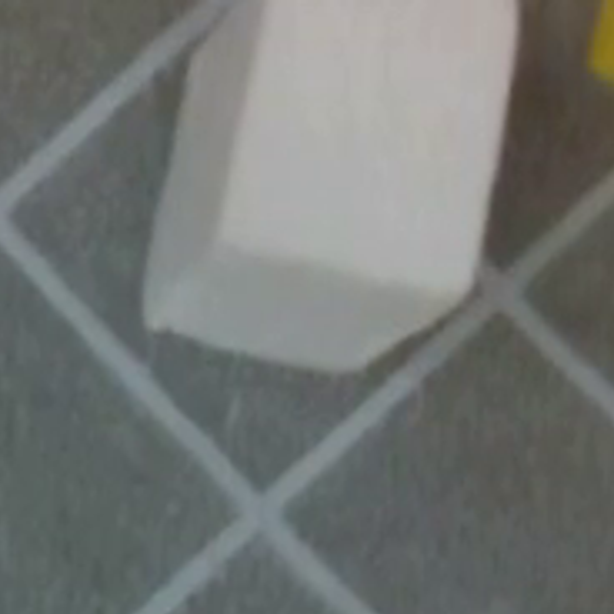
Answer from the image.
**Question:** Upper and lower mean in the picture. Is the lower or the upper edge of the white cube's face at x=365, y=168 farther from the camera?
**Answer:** Upper.

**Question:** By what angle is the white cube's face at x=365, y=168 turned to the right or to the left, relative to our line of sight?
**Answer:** 18 degrees right.

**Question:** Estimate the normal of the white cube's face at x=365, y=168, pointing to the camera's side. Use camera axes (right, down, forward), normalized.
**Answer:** (0.28, -0.28, -0.92)

